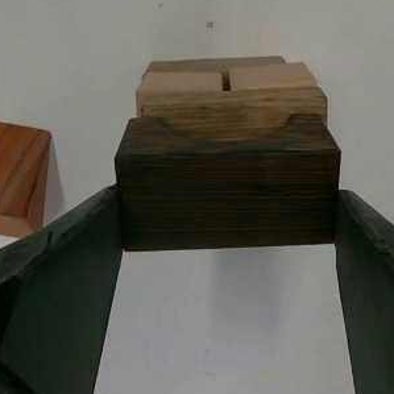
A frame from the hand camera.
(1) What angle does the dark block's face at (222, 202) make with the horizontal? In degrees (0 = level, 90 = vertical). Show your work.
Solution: Normal (right, down, forward): x=-0.07, y=0.45, z=-0.89
Up: x=-0.04, y=0.45, z=-0.89
Result: 2 degrees.
